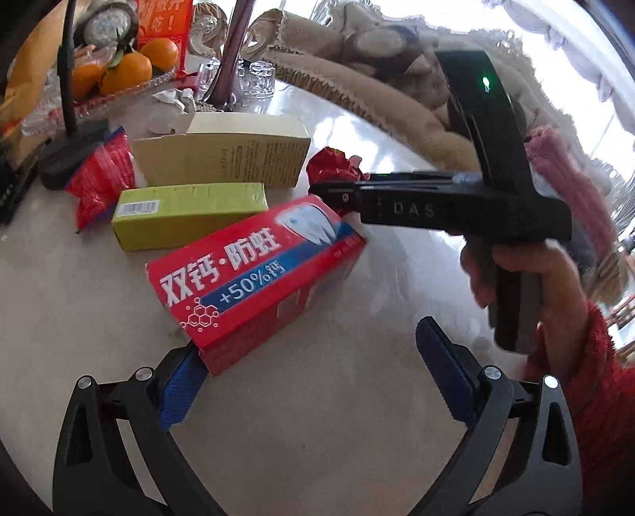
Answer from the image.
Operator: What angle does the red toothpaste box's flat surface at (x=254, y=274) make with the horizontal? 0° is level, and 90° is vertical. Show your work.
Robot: Normal (right, down, forward): x=0.31, y=-0.60, z=-0.74
Up: x=0.29, y=-0.58, z=-0.76
Result: 2 deg
